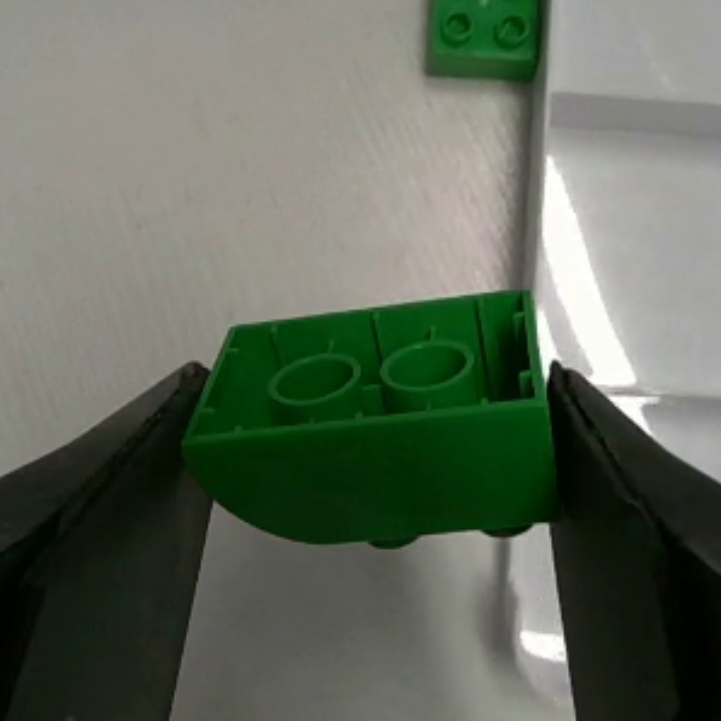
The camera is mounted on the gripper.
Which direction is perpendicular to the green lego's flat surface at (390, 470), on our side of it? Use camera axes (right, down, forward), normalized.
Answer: (-0.05, 0.63, -0.78)
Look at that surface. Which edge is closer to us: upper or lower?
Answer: the upper edge
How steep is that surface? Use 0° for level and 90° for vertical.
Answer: 42 deg
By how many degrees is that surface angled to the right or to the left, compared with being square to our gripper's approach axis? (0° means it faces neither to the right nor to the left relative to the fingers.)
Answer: to the right by 1 deg
